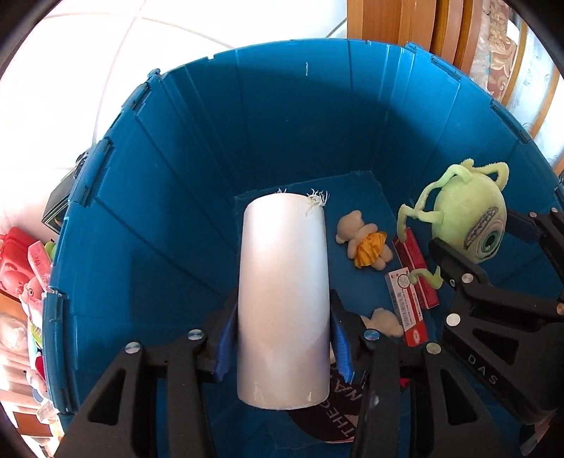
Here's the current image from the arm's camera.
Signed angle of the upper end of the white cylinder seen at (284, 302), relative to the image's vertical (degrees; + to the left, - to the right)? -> -1
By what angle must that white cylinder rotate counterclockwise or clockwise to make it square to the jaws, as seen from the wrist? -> Turn it counterclockwise by 1 deg
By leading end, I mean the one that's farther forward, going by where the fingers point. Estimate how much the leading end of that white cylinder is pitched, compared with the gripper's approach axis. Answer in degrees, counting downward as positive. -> -54
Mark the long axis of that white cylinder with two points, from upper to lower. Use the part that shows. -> (285, 192) and (282, 409)
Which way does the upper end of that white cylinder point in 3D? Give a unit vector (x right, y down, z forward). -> x=0.02, y=-0.92, z=0.40
